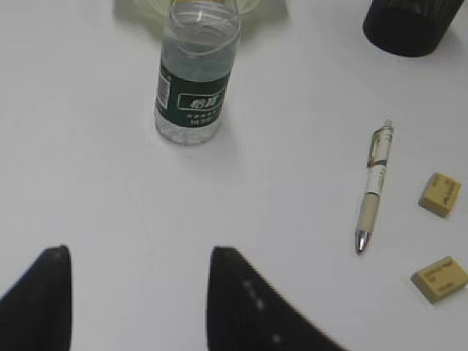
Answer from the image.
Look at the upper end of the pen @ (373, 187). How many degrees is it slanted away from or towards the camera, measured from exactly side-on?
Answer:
43° away from the camera.
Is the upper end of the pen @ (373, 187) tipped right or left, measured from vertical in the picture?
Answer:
Right.
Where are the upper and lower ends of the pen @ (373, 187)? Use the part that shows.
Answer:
(386, 119) and (360, 254)
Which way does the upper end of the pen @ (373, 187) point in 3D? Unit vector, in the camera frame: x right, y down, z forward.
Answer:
x=0.30, y=-0.72, z=0.63
